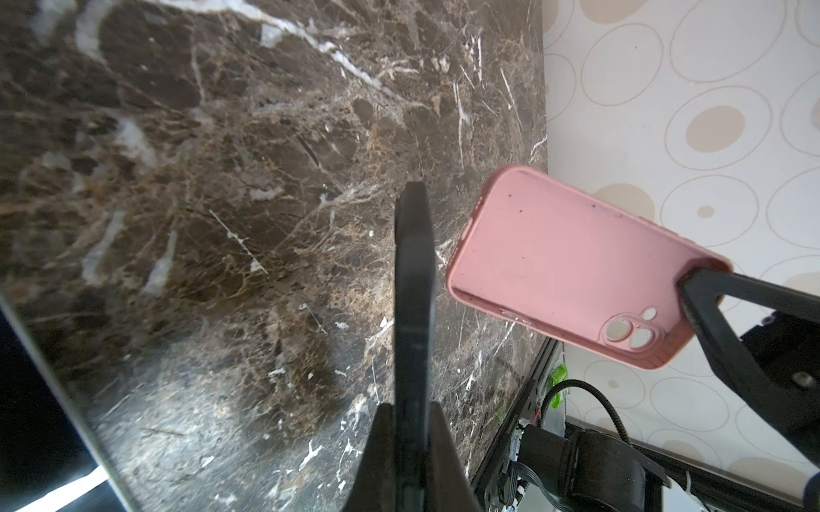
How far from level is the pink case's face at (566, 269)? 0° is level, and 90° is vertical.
50°
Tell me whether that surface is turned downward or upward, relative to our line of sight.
Down
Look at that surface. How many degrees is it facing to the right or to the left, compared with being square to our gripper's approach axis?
1° right
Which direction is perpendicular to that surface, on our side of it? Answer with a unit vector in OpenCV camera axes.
[0.05, 0.39, -0.92]
